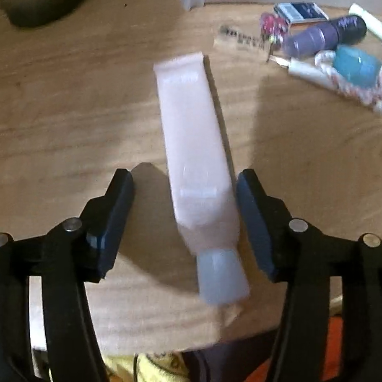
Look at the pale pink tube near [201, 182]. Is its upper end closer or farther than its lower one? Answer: farther
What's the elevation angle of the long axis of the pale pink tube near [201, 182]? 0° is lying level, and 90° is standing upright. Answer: 0 degrees
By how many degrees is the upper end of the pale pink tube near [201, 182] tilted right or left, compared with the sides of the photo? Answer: left by 10 degrees
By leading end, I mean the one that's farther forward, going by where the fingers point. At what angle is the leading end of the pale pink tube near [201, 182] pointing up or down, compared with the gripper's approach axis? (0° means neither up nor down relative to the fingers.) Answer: up by 42 degrees
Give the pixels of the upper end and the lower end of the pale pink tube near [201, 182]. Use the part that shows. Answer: [179, 56] and [223, 305]
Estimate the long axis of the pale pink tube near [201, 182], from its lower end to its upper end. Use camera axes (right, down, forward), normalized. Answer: [-0.15, -0.96, 0.25]
